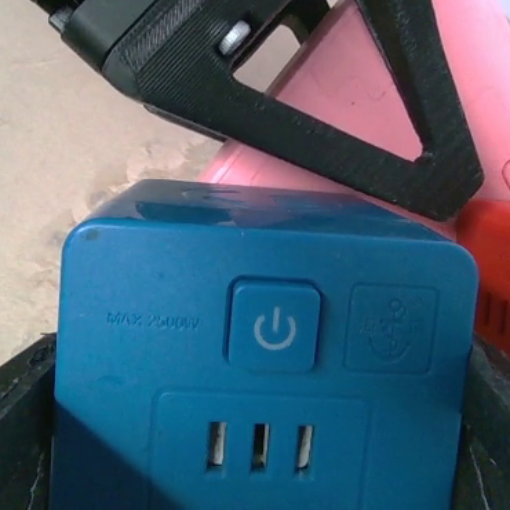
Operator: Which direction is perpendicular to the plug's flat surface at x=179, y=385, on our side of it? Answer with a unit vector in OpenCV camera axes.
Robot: x=0.07, y=0.19, z=-0.98
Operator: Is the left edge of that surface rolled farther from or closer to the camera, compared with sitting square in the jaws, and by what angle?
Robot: 5° closer.
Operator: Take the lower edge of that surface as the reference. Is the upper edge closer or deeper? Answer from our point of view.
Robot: Closer.
